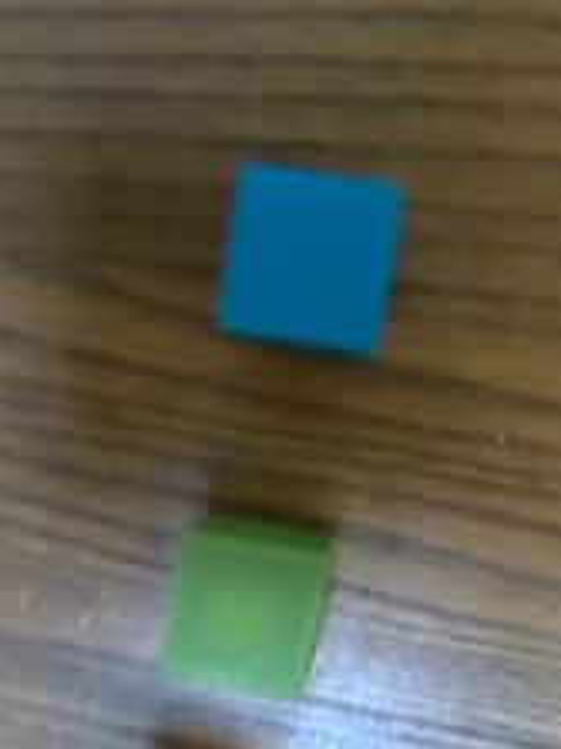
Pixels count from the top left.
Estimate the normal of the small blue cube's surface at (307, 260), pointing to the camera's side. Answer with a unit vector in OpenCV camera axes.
(-0.08, -0.07, -0.99)
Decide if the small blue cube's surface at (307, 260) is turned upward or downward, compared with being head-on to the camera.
Up
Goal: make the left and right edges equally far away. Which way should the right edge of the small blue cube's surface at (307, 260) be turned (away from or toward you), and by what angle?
Turn it 4° away from me
